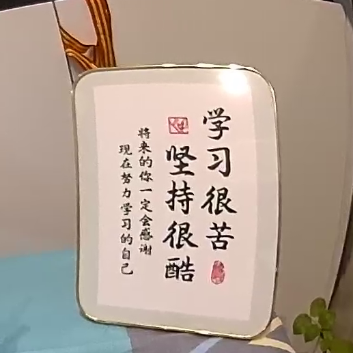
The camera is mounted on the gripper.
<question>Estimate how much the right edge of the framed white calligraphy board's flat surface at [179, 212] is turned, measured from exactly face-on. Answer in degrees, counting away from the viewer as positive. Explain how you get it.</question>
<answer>Normal (right, down, forward): x=-0.05, y=-0.06, z=-1.00
Result: -3</answer>
